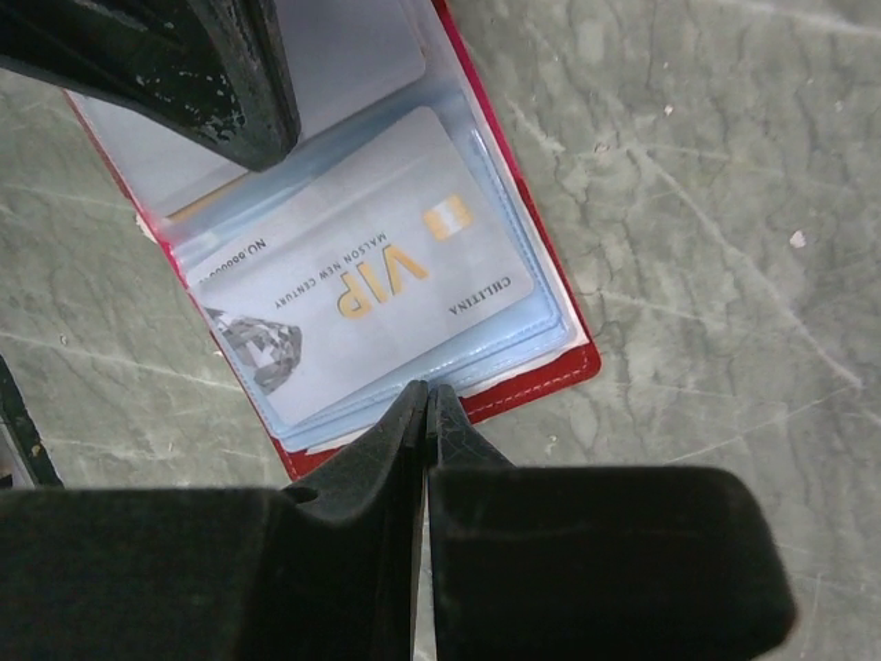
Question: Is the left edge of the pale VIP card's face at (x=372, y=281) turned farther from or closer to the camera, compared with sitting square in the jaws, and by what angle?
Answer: farther by 8 degrees

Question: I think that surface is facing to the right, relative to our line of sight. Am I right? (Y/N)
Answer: N

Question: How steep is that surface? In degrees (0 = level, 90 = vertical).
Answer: 3 degrees

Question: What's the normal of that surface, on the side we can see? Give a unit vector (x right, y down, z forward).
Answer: x=-0.17, y=0.26, z=-0.95

